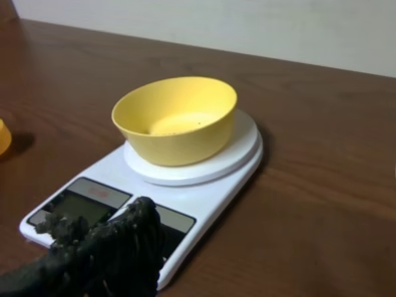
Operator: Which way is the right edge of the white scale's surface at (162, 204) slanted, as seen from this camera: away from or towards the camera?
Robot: towards
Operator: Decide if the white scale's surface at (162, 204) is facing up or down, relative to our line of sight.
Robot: up
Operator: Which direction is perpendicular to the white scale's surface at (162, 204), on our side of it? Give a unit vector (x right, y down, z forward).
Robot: x=-0.23, y=-0.74, z=-0.64
